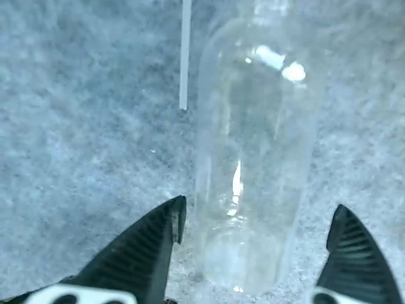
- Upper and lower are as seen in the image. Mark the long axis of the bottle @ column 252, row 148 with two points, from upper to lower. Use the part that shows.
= column 265, row 0 and column 240, row 292
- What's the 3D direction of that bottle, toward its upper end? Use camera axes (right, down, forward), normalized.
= [0.02, -0.93, -0.37]
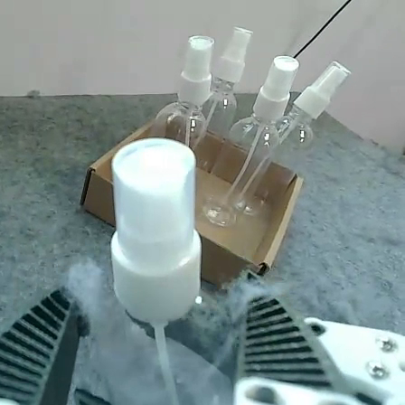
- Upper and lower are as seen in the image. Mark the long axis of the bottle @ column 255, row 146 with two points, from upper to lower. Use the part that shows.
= column 287, row 56 and column 226, row 228
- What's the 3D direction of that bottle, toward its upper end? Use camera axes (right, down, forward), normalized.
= [0.16, -0.64, -0.75]
